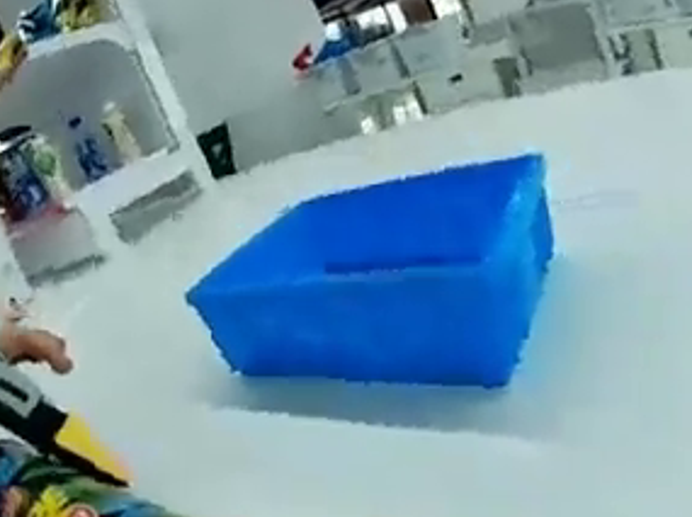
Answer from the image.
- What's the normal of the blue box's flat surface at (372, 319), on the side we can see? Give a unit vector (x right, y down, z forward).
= (-0.44, 0.54, -0.72)
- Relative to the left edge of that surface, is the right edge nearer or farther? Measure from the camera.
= Nearer
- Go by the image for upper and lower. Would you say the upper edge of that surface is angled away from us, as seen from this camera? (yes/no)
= No
